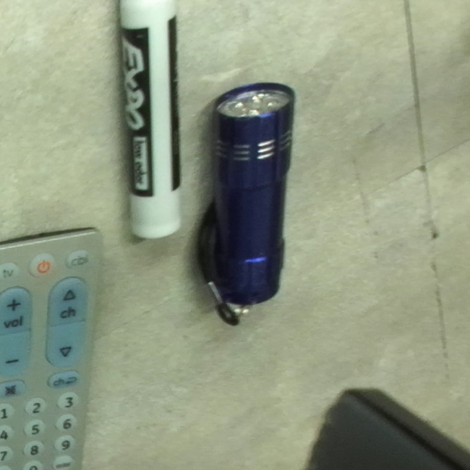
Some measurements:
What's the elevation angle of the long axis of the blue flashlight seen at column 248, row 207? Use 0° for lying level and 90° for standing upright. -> 5°
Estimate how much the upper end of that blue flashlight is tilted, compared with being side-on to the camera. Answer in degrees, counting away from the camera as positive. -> -36
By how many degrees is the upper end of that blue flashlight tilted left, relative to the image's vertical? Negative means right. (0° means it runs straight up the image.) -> -6
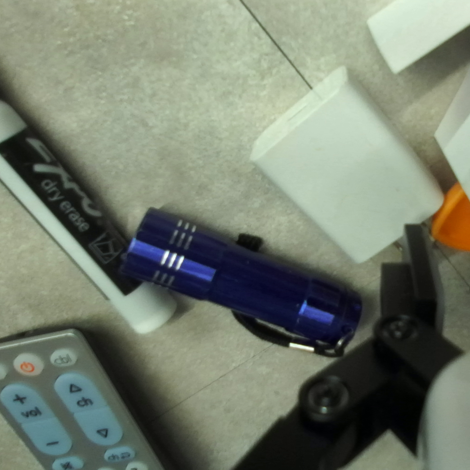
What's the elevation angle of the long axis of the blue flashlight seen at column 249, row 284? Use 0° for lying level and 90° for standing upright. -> 2°
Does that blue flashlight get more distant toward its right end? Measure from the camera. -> Yes
